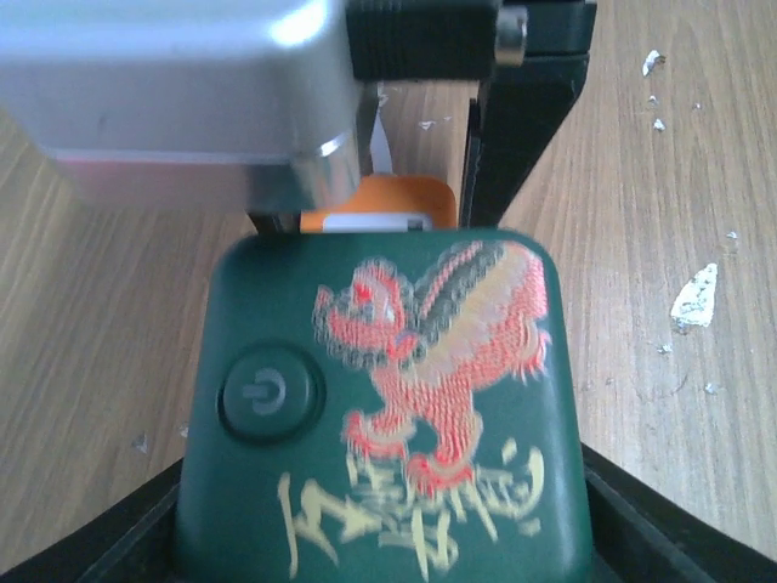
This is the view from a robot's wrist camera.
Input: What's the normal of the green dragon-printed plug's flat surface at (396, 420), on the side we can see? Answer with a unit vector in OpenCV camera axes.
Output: [-0.02, -0.31, -0.95]
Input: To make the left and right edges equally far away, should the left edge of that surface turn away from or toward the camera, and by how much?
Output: 0 deg
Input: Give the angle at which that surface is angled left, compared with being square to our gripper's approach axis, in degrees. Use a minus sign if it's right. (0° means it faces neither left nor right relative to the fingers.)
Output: 1
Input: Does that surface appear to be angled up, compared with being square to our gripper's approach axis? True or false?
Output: true
